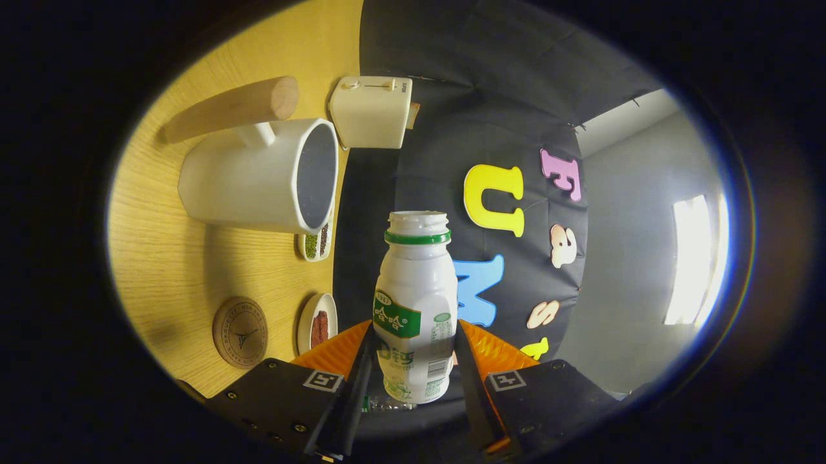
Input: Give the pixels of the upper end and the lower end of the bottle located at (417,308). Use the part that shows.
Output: (422,210) and (412,403)
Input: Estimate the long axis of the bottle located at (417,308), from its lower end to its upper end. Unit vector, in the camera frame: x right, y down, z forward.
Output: (0.04, -1.00, 0.01)
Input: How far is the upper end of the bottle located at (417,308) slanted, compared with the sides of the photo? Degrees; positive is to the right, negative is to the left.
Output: 3
